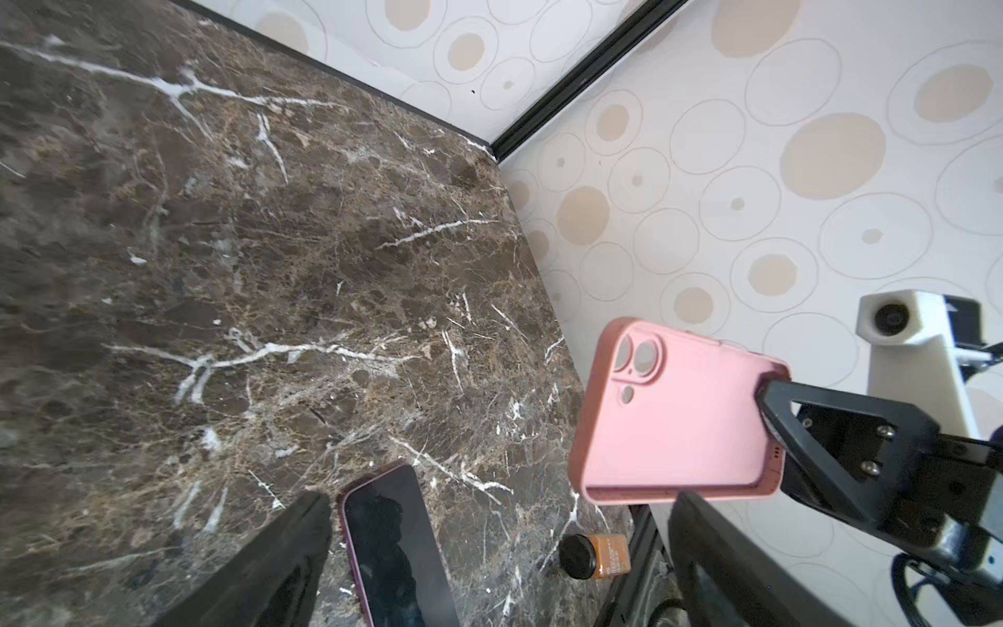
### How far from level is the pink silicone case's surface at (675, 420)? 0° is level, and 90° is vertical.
40°

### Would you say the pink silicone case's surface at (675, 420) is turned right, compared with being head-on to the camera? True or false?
True

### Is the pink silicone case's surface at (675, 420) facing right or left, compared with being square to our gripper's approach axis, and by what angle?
25° right

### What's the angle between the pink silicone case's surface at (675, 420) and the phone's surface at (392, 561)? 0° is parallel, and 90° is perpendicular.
37°

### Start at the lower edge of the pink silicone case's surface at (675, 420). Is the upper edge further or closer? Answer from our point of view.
Closer

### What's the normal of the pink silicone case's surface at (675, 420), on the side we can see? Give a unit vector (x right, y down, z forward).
(0.42, 0.15, -0.89)

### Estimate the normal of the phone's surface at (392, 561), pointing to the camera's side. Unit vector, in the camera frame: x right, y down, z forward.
(0.73, -0.33, -0.60)

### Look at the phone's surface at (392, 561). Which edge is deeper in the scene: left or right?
The right edge

